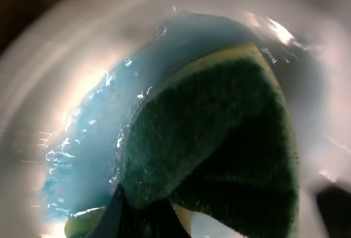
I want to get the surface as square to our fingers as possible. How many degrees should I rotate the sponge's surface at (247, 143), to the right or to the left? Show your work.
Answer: Normal (right, down, forward): (0.41, 0.33, -0.85)
Fingers: (-0.14, -0.44, 0.89)
Result: Turn it 15 deg to the left.
